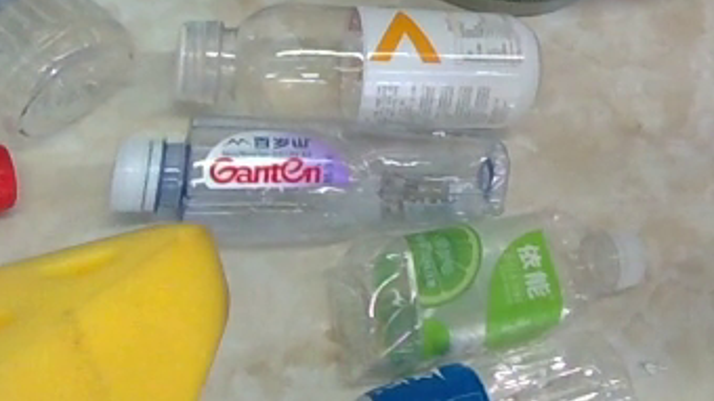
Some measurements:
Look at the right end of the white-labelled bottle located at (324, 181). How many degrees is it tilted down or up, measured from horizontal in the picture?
0°.
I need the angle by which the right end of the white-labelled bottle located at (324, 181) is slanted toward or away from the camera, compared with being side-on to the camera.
Away by 15°.
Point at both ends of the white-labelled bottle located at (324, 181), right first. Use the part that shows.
(508, 181) and (112, 180)
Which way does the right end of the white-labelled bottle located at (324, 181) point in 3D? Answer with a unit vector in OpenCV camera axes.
x=0.96, y=0.03, z=0.28
